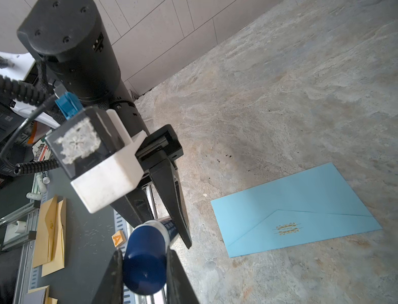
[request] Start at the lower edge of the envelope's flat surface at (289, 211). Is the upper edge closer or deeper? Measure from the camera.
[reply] Deeper.
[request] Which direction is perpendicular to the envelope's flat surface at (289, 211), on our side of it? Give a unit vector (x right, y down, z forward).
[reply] (-0.24, -0.44, -0.87)
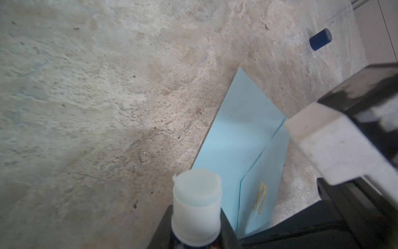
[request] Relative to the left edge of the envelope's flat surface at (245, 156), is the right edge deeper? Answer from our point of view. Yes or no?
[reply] Yes.
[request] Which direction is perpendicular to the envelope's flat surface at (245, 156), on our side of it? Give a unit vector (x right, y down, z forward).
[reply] (0.48, -0.22, -0.85)
